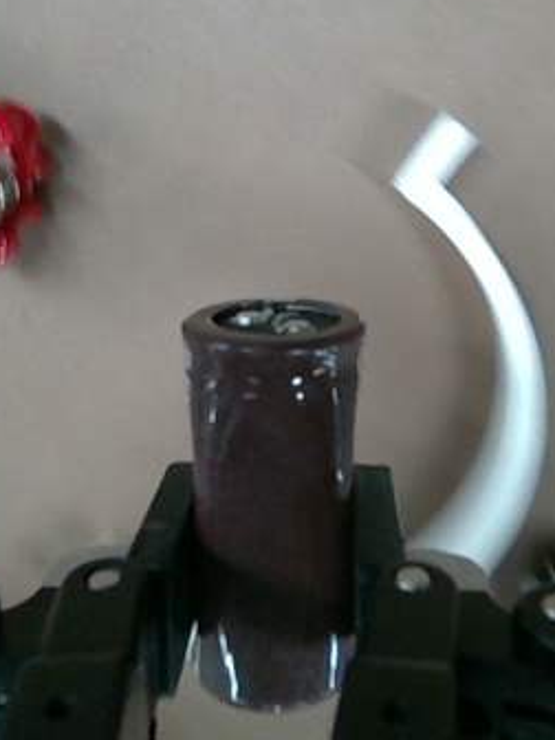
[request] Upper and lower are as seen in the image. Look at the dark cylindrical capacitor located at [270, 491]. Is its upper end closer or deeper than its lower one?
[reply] closer
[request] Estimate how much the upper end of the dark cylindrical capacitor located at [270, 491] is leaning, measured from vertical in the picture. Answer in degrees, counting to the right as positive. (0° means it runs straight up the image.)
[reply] -1
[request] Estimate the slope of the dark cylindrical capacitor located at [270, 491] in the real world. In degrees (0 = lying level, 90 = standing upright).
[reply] 1 degree
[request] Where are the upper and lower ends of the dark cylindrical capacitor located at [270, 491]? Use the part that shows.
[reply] [268, 300] and [272, 707]
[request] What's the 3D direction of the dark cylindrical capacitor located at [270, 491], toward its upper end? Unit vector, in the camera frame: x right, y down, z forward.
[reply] x=-0.01, y=-0.96, z=-0.28
